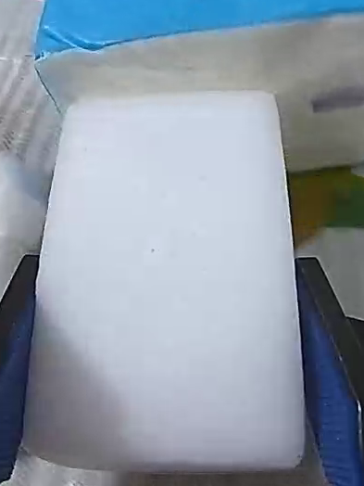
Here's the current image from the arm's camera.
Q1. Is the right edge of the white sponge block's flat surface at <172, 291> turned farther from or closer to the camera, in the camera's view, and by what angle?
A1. 8 degrees closer

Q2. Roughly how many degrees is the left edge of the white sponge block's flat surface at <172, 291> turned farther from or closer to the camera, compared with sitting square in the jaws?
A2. 8 degrees farther

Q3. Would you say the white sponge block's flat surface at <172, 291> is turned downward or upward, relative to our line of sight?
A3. up

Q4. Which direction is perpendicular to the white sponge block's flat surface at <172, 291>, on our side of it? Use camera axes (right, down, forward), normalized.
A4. (-0.11, -0.48, -0.87)

